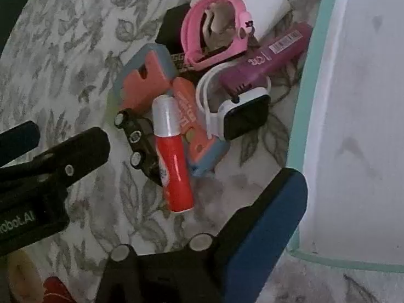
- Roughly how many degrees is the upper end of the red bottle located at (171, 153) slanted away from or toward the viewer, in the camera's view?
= toward by 10 deg
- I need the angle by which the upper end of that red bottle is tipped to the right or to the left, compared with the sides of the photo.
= left by 9 deg
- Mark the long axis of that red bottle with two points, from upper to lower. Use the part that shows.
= (164, 94) and (182, 211)
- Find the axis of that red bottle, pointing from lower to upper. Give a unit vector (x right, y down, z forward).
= [-0.12, -0.98, -0.17]
